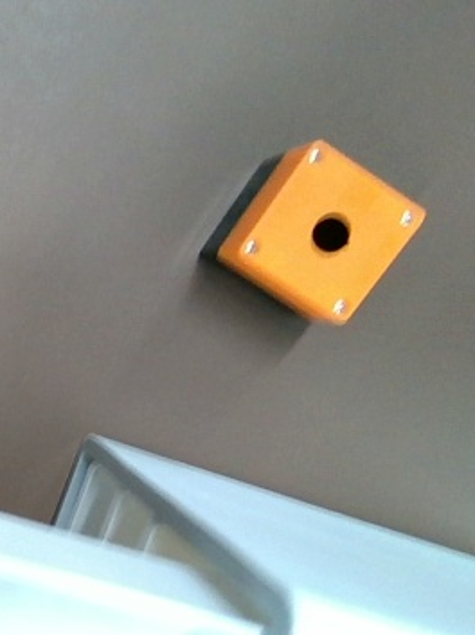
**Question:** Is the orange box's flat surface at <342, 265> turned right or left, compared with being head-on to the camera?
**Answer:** Right.

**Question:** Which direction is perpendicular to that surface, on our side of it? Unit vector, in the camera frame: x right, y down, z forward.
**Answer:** [0.39, 0.06, -0.92]

